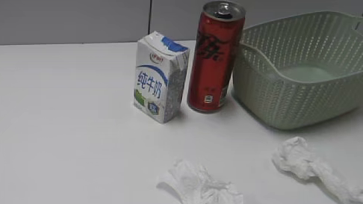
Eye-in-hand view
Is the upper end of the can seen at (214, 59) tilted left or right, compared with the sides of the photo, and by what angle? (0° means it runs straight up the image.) 13° right
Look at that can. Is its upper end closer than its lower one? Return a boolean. true
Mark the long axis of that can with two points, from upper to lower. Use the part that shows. (227, 1) and (202, 111)
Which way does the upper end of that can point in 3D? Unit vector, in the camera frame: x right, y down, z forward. (0.12, -0.79, -0.60)
